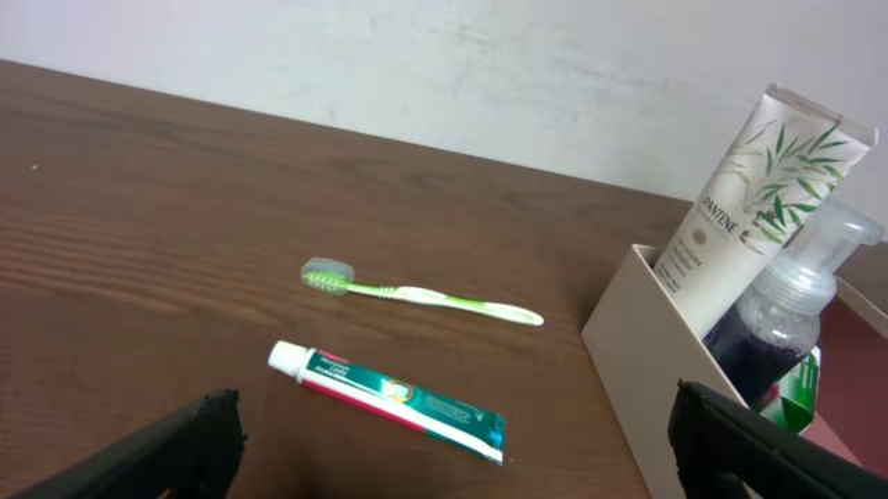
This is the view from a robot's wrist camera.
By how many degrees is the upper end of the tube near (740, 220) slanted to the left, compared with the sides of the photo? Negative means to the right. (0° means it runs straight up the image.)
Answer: -37
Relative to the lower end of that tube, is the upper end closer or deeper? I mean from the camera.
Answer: closer
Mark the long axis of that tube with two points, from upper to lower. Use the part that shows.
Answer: (829, 103) and (667, 317)
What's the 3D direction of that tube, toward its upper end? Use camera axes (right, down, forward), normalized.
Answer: x=0.31, y=-0.81, z=-0.50
